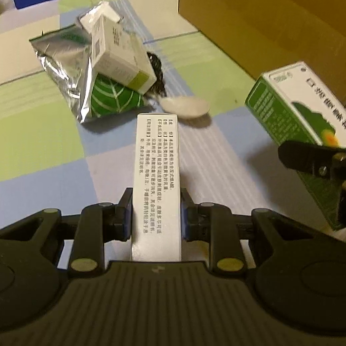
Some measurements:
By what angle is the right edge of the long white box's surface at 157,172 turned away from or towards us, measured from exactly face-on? 0 deg
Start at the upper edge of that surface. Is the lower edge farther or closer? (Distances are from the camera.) closer
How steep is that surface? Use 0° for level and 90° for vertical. 4 deg
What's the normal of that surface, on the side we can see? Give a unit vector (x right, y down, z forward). x=0.06, y=-0.39, z=-0.92
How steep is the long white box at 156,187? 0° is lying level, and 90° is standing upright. 5 deg
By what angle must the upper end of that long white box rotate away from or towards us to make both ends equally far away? turn it towards us by 20 deg
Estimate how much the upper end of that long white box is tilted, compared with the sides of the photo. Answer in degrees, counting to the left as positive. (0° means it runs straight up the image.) -1
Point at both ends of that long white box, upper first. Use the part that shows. 157,113 and 156,261
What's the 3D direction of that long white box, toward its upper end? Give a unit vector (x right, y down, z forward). x=-0.02, y=-0.93, z=0.37
